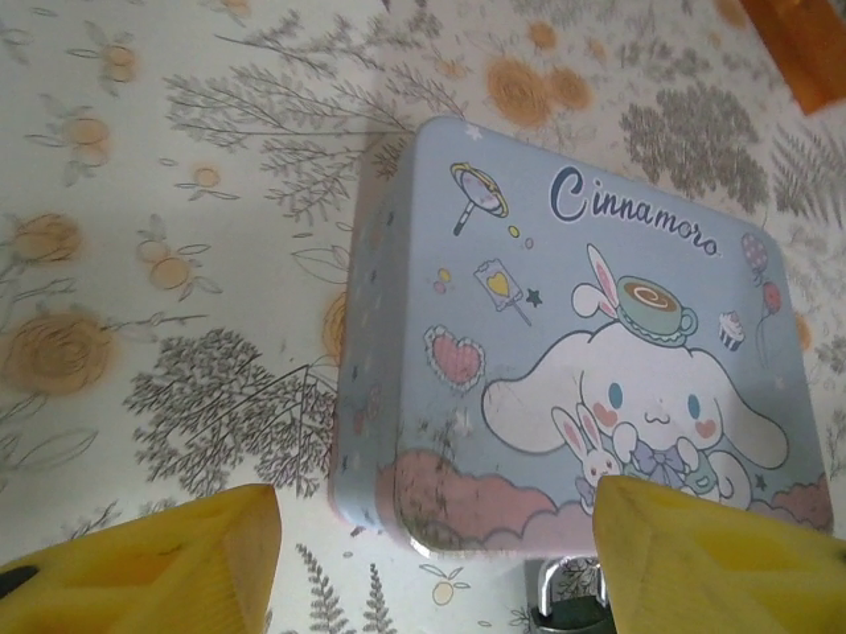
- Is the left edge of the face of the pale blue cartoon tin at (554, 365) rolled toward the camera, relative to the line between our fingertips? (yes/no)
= Yes.
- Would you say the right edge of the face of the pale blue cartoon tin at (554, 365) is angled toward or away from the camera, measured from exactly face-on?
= Away.
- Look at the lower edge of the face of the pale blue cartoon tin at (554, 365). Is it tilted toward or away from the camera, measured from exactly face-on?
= Toward.
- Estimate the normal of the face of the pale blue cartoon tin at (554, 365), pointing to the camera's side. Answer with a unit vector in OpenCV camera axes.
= [0.41, -0.27, -0.87]
